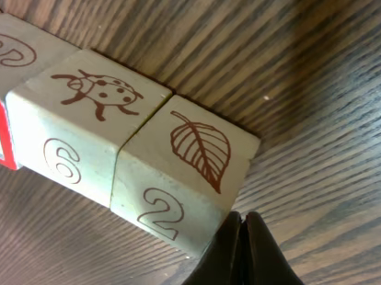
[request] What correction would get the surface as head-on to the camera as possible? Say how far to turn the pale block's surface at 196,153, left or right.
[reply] turn it left by 15 degrees
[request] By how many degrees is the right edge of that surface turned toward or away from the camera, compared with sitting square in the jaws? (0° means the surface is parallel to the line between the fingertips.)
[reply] away by 20 degrees
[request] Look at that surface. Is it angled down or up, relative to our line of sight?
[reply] up
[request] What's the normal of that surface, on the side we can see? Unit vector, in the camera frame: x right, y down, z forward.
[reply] [0.21, -0.57, -0.80]
